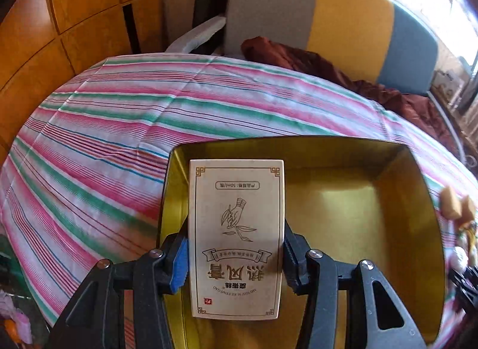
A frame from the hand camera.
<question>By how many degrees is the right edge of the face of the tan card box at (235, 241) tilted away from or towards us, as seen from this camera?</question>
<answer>2 deg towards</answer>
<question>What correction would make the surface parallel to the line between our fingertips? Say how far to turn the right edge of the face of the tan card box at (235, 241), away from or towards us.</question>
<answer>turn it 3 deg away from us</answer>
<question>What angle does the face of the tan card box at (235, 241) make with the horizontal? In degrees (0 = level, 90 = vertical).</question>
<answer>12 deg</answer>
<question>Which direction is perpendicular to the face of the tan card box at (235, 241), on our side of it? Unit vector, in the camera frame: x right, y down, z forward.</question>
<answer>(-0.01, -0.30, -0.95)</answer>
